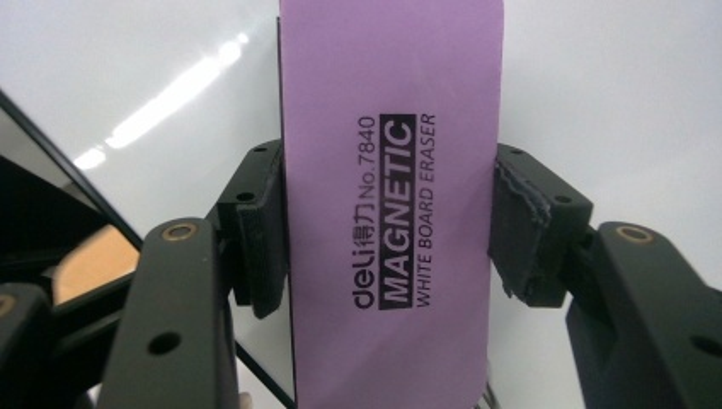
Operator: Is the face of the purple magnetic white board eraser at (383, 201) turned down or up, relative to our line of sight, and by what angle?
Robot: 7° down
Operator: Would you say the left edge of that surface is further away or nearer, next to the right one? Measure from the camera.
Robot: nearer
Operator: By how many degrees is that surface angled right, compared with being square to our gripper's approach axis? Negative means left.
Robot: 6
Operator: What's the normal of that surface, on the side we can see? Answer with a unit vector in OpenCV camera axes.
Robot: [0.10, 0.12, -0.99]
